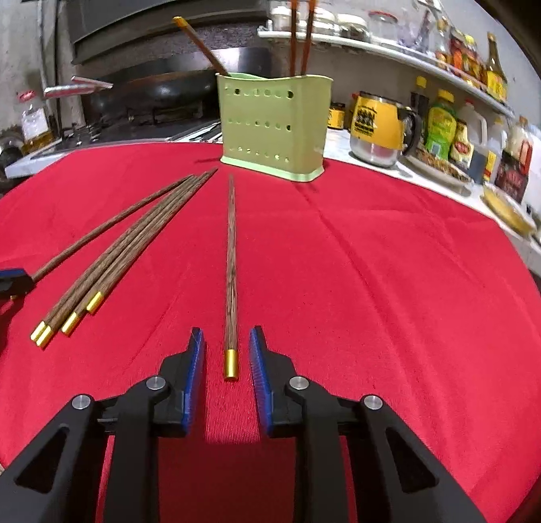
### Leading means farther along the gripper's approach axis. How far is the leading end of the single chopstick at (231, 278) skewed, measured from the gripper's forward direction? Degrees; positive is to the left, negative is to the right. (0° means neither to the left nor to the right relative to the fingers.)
-1

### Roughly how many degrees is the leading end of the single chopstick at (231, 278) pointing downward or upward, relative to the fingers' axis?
30° up

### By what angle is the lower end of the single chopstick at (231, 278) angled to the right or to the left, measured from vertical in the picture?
0°

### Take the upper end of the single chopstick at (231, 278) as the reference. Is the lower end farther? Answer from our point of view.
no

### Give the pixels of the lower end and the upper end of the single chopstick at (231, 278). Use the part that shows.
(230, 380) and (231, 176)

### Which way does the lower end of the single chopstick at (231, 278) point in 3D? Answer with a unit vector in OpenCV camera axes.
[0.11, 0.67, -0.74]

